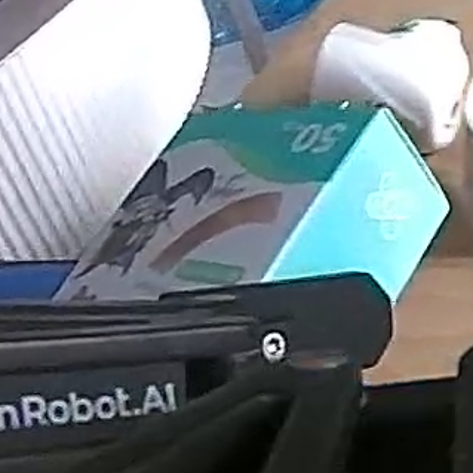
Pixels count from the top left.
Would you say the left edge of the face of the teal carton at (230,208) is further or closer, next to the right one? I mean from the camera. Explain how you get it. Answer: Normal (right, down, forward): [-0.56, -0.65, -0.51]
Result: Further
